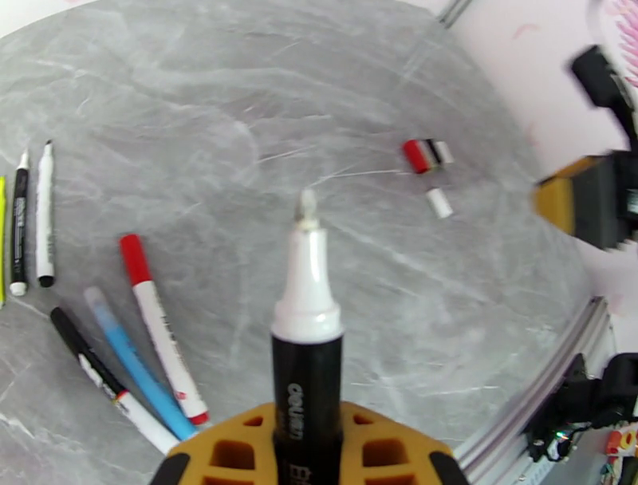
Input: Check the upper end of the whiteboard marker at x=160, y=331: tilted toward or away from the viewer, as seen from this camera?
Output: Away.
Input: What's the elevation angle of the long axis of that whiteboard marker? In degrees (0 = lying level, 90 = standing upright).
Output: 1 deg.
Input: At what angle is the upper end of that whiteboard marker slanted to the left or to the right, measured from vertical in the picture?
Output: Left by 22 deg.
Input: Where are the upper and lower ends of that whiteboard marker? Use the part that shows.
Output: x=127, y=235 and x=203, y=423
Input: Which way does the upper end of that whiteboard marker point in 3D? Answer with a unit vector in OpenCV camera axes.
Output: x=-0.43, y=-0.88, z=0.18
